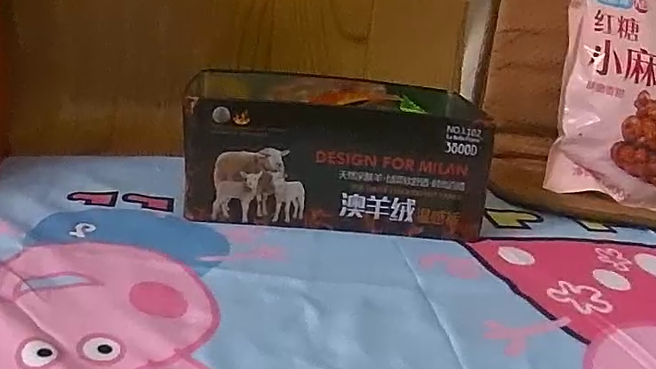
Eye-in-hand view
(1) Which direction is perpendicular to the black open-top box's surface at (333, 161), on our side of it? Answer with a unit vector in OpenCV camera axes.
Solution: x=0.08, y=0.30, z=-0.95
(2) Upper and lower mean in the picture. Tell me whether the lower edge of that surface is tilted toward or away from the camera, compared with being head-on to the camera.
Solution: Away.
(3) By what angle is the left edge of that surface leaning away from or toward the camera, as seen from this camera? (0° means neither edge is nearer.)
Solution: 5 deg toward.
